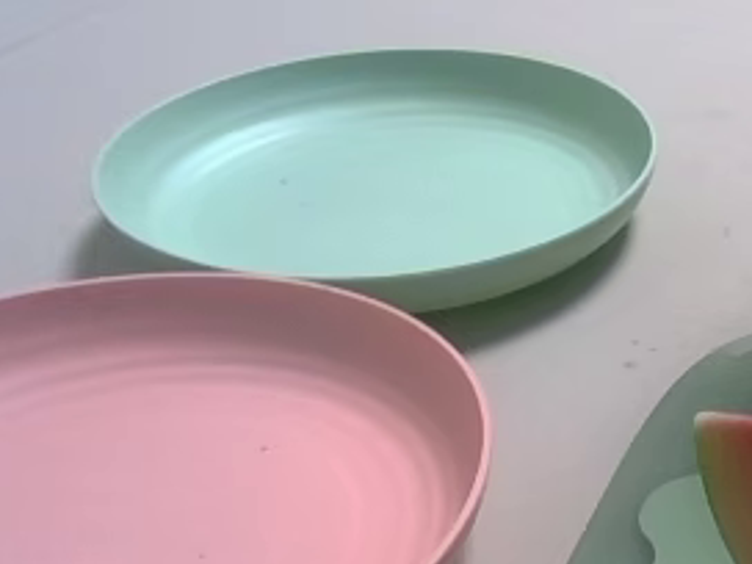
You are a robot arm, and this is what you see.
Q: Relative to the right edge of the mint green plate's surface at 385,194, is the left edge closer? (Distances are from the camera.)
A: No.
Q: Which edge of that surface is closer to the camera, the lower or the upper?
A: Lower.
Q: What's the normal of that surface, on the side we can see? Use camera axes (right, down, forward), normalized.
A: x=-0.19, y=-0.86, z=-0.48
